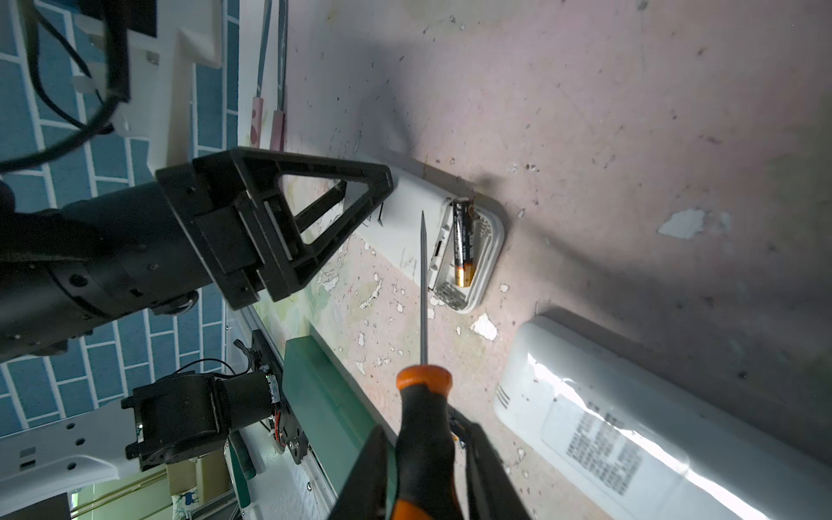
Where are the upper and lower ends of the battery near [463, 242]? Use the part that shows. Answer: [462, 197] and [464, 287]
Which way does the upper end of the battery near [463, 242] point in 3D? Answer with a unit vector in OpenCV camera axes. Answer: [-0.06, -0.98, -0.17]
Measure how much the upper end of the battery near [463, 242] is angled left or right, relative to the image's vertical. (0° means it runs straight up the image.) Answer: left by 1°
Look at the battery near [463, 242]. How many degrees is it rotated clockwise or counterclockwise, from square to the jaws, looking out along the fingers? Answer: counterclockwise by 3°
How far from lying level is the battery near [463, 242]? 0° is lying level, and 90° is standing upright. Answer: 5°
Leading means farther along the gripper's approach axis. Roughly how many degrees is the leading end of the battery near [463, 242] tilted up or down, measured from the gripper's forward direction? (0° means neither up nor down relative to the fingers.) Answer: up by 75°
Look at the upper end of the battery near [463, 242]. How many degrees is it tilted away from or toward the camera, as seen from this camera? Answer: toward the camera by 7°
